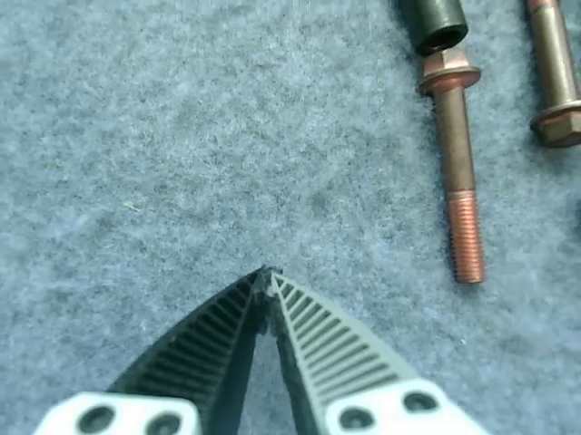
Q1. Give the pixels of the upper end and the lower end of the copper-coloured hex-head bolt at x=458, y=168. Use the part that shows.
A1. x=444, y=50 and x=471, y=282

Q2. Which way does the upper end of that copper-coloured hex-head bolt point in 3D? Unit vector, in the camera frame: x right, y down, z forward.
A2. x=-0.10, y=-0.99, z=0.04

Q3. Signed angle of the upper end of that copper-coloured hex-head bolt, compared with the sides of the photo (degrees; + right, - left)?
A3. -7

